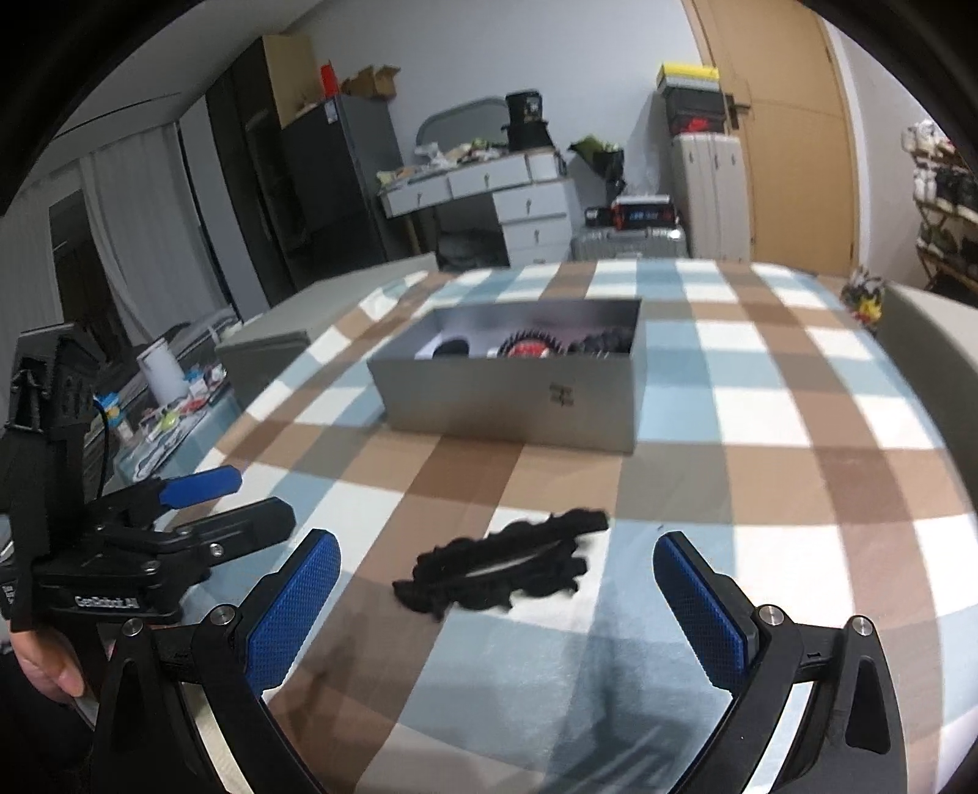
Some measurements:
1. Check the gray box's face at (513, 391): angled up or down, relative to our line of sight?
down
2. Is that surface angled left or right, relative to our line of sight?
left
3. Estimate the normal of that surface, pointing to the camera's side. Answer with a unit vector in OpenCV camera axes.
x=-0.40, y=0.56, z=-0.73
